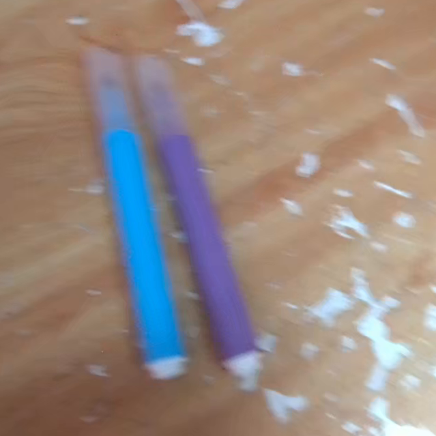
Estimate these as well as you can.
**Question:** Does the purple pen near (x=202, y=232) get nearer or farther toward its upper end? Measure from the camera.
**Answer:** farther

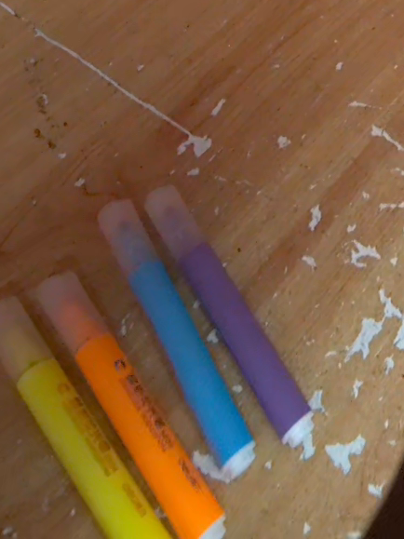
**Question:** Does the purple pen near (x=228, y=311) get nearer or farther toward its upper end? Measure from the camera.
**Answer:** farther

